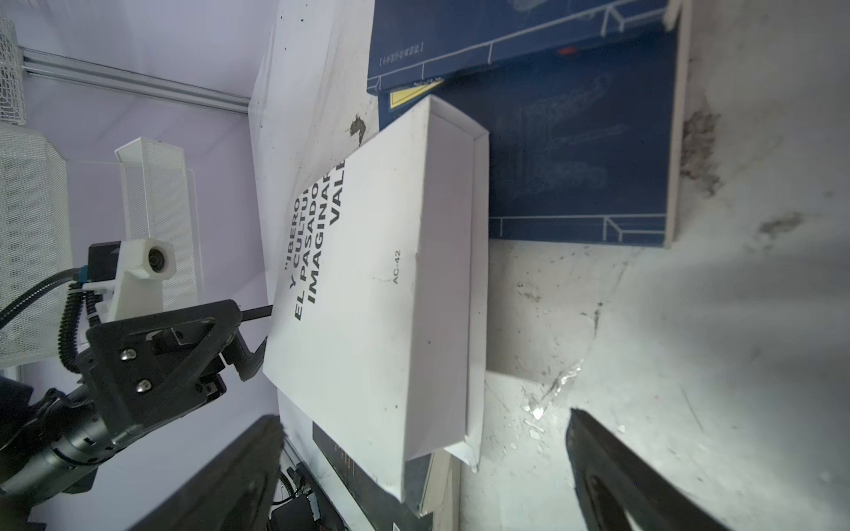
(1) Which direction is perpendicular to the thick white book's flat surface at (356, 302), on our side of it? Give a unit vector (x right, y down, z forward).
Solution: [-0.76, -0.14, -0.64]
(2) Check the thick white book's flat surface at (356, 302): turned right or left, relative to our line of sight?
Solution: Left
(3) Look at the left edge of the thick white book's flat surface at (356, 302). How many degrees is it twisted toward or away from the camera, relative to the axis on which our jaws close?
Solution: 51 degrees away
